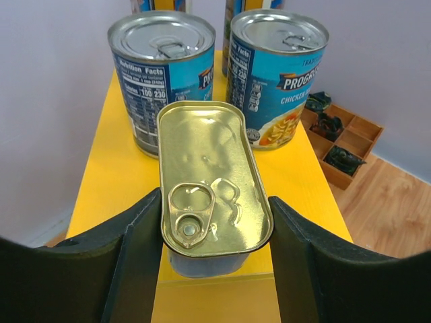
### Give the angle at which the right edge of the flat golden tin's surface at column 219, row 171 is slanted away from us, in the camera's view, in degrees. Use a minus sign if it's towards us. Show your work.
Normal (right, down, forward): (0.05, -0.62, -0.78)
Result: 5

